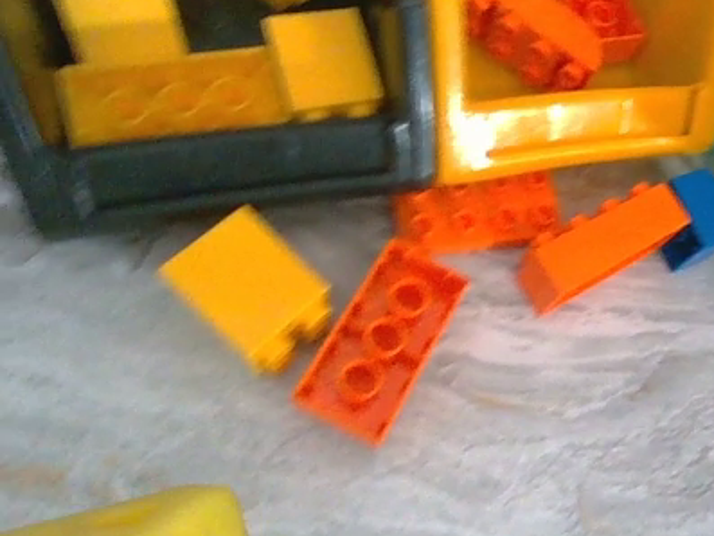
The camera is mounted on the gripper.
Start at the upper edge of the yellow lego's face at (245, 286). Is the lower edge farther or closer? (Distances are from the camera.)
closer
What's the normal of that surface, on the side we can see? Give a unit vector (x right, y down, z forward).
x=0.02, y=-0.32, z=-0.95
